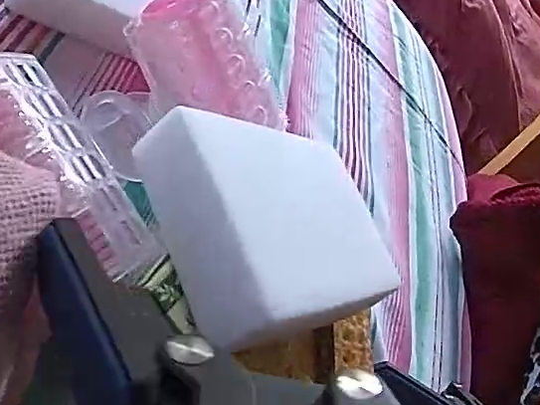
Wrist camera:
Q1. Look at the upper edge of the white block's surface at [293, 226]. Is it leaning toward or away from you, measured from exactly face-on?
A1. Away from me.

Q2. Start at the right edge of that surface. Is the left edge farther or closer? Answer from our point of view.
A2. Closer.

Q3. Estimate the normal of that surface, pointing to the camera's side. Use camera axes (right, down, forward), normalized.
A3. [0.76, -0.51, -0.41]

